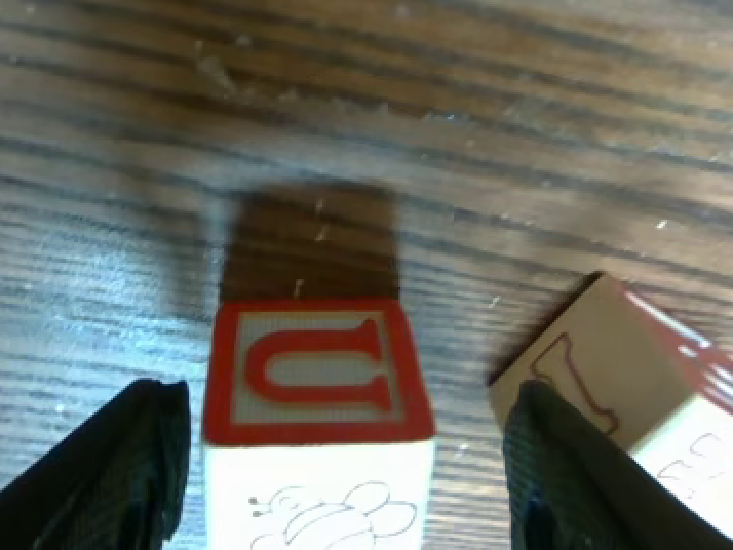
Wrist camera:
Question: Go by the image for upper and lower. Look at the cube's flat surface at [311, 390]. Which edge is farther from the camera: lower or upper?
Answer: The upper edge.

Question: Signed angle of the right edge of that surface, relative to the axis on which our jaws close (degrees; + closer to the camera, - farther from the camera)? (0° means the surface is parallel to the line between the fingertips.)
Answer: -2

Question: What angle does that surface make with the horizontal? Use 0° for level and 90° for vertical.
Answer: 86 degrees.

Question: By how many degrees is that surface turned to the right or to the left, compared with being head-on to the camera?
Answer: To the right by 3 degrees.

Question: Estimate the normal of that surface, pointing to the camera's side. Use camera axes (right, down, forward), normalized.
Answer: [0.08, -0.79, -0.61]

